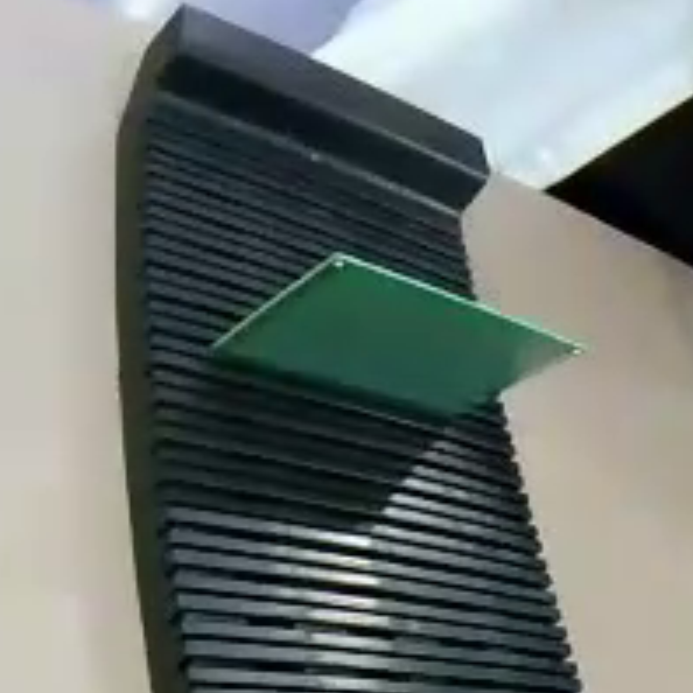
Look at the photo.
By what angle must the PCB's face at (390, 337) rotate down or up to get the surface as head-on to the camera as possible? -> Turn it up by 59 degrees.
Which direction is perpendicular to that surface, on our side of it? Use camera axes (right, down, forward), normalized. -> [0.07, 0.86, -0.51]
